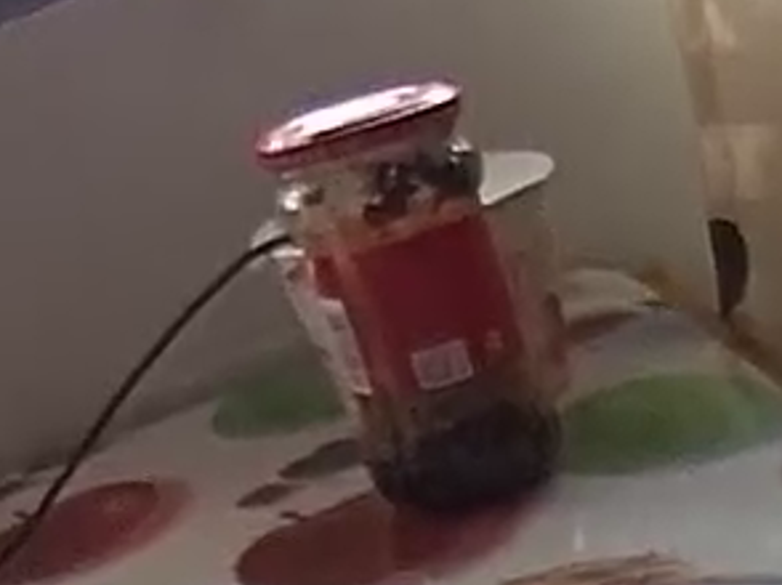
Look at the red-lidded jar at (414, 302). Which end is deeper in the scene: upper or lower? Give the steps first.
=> Ends: lower (481, 509); upper (344, 97)
Axis, upper to lower (right, down, forward): (0.30, 0.92, 0.24)
Result: The lower end.
